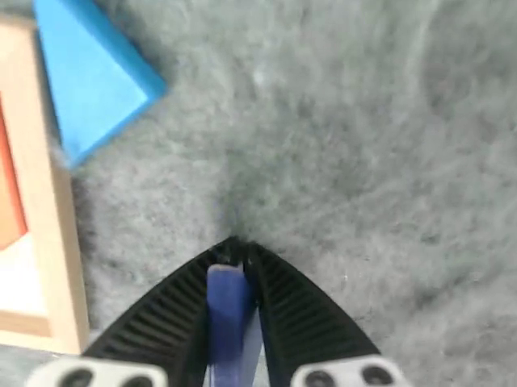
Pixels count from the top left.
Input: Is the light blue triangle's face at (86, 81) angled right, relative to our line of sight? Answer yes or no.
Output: No
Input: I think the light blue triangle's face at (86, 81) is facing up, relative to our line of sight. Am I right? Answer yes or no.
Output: No
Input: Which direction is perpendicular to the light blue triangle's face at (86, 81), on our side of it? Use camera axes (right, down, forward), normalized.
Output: x=-0.11, y=0.57, z=-0.82
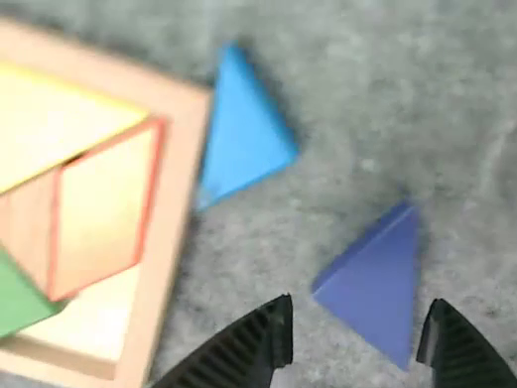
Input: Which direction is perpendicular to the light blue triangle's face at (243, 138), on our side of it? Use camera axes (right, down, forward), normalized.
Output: x=-0.19, y=0.34, z=-0.92
